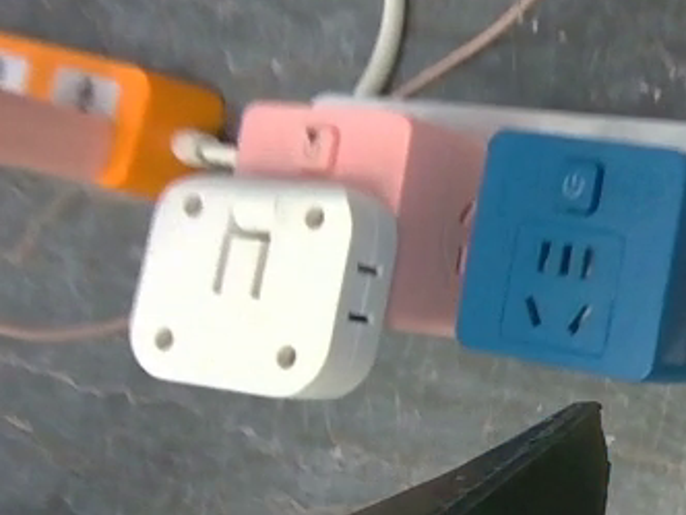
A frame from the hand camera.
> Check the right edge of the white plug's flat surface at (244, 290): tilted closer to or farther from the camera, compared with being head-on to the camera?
Closer
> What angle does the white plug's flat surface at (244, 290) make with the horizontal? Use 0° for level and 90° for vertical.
1°
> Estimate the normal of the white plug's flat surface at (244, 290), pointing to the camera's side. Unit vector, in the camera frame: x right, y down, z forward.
(-0.68, -0.17, -0.71)
